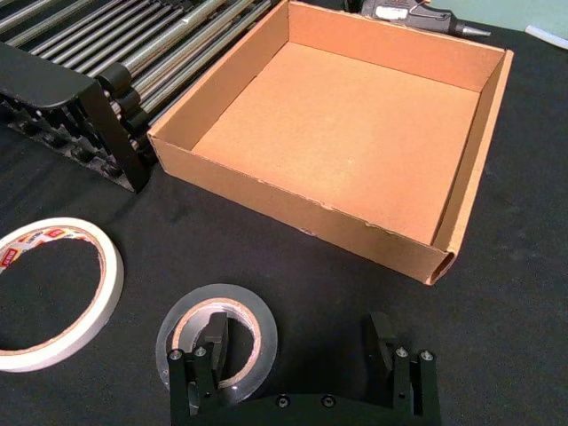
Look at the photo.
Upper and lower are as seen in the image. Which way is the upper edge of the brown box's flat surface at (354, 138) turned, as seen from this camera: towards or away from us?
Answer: Away.
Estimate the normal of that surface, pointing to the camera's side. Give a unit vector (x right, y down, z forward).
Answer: (-0.04, -0.56, -0.83)
